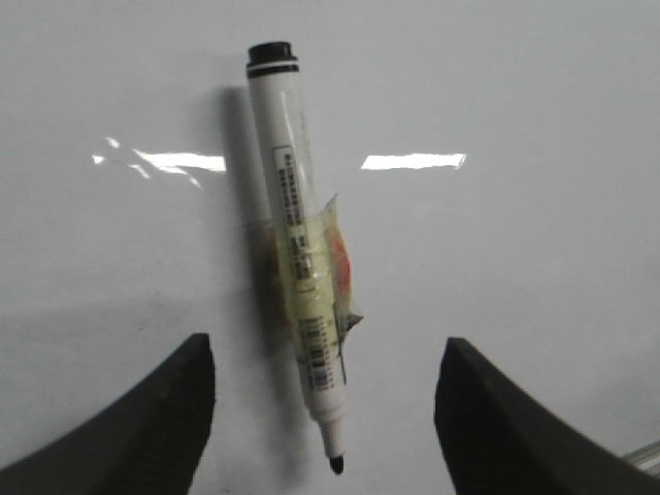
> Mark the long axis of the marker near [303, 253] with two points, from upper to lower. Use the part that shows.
[269, 42] and [338, 473]
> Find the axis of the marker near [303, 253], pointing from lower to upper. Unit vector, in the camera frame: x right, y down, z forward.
(-0.15, -0.97, -0.19)
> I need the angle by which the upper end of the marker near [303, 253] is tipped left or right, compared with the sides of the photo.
9° left
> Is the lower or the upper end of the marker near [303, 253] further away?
the lower end
